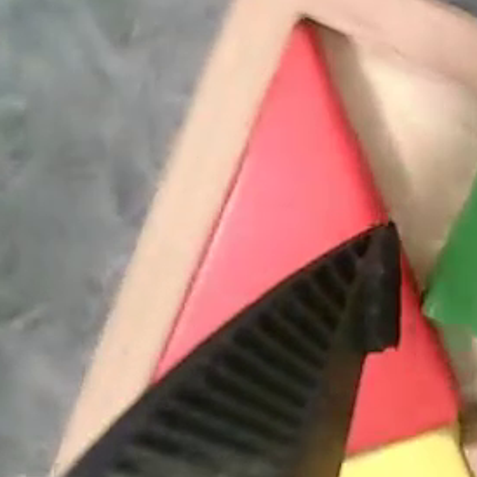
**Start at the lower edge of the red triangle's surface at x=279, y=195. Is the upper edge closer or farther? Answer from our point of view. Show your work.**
Normal (right, down, forward): x=-0.30, y=0.29, z=-0.91
Result: Closer

